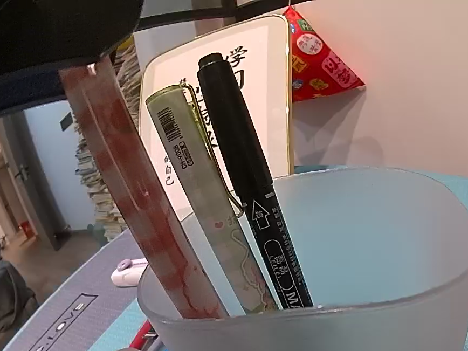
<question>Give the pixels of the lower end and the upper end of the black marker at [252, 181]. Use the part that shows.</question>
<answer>[299, 311] and [210, 54]</answer>
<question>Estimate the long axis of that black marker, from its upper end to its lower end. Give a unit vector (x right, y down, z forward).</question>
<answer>(0.34, 0.93, -0.10)</answer>
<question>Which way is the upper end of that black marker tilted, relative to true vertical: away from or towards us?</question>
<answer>away</answer>
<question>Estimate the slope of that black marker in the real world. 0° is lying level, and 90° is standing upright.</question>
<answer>70°</answer>
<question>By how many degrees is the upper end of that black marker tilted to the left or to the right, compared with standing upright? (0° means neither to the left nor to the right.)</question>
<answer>5° left</answer>
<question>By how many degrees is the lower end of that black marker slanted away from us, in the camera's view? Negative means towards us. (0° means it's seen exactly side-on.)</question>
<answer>-4</answer>
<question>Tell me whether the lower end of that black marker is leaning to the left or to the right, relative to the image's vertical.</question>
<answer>right</answer>
